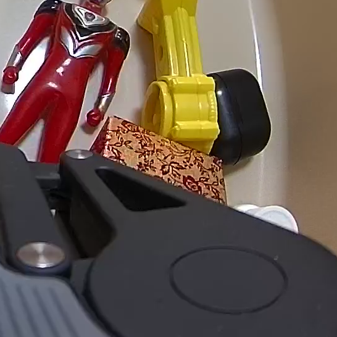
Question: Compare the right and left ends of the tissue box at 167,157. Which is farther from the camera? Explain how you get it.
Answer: Ends: left 101,127; right 232,186
Axis, right to left (right, down, forward): [-0.89, -0.41, -0.19]
Result: The right end.

